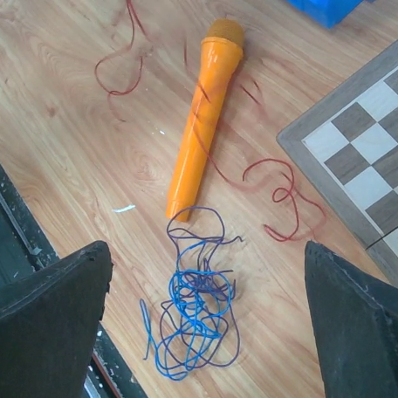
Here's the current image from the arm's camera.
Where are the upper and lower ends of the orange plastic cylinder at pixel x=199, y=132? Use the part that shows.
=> x=224, y=38 and x=175, y=219
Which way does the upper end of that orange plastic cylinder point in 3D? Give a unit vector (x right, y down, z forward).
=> (0.26, -0.97, 0.03)
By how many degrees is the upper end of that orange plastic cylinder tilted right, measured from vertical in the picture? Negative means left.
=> 15
